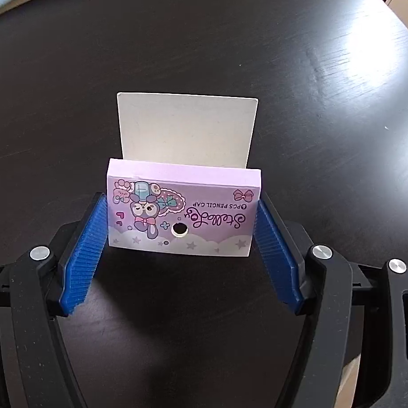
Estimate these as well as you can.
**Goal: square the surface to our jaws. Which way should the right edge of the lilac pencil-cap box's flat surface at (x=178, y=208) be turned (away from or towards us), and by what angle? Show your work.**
Normal (right, down, forward): x=0.05, y=0.41, z=-0.91
Line between the fingertips: x=1.00, y=-0.01, z=0.10
Result: turn it 3 deg away from us

